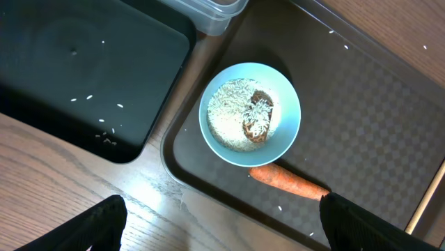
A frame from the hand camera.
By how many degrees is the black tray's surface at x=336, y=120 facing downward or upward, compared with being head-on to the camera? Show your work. Normal (right, down, forward): x=0.11, y=0.04, z=-0.99
Result: 1° downward
